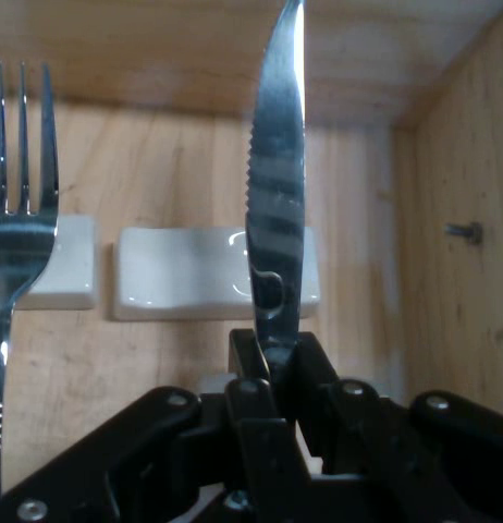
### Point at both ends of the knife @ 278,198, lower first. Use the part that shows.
275,382 and 283,0

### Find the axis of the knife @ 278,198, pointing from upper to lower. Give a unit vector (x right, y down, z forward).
(-0.01, 0.97, 0.26)

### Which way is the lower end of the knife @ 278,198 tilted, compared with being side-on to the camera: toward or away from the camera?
Away

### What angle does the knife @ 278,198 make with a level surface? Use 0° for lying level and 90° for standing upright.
36 degrees

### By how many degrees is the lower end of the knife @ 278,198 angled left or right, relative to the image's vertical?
1 degree left

